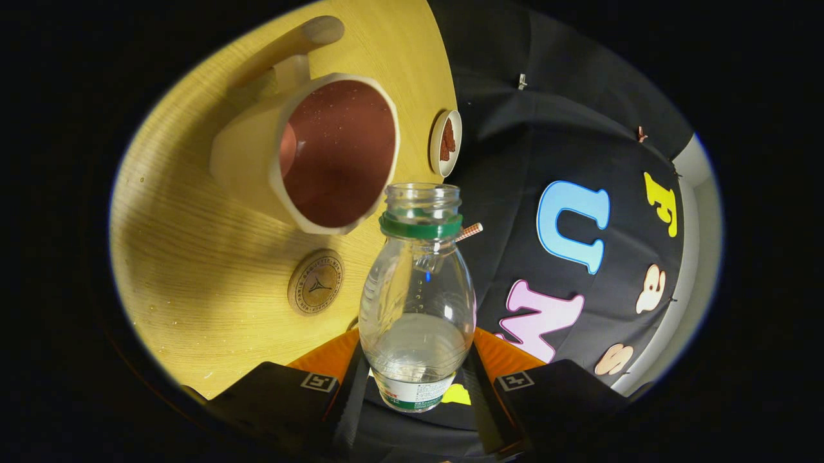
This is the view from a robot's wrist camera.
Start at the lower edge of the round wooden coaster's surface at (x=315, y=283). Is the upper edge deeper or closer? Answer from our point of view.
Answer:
Closer
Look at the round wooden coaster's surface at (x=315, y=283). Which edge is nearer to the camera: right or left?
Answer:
Left
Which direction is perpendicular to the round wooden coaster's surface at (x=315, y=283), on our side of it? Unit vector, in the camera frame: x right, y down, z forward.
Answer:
x=0.92, y=0.24, z=-0.31
